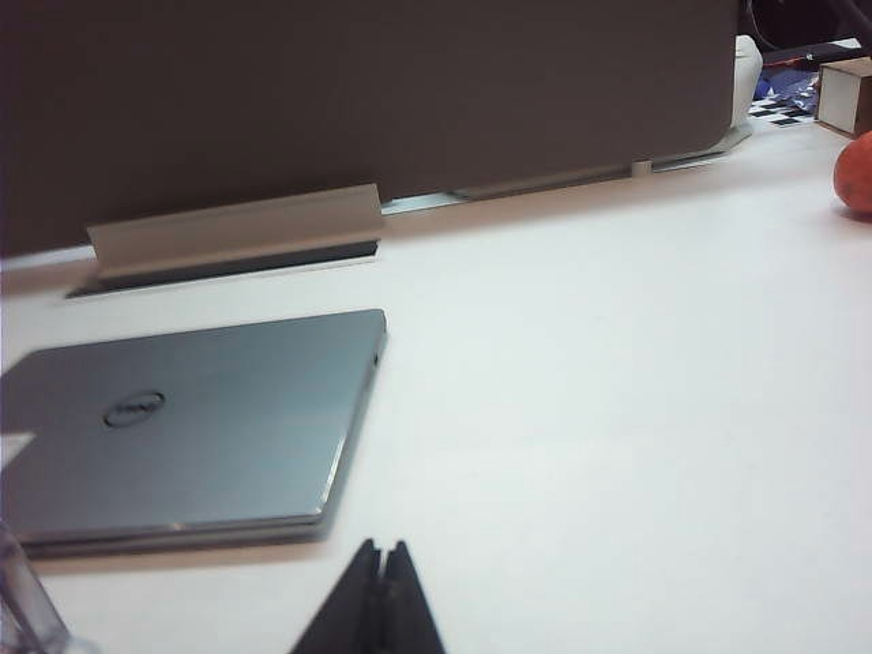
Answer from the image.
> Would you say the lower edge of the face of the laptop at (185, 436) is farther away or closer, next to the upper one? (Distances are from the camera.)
Closer.
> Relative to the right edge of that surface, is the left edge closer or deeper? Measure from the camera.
Deeper.
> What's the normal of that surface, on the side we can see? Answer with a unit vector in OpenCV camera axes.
[-0.16, -0.86, -0.48]
